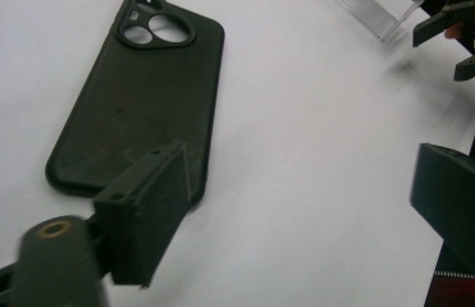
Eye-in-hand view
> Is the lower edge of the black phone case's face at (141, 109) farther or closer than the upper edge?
closer
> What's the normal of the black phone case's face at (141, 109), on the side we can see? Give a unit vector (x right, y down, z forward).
x=0.31, y=-0.46, z=-0.83
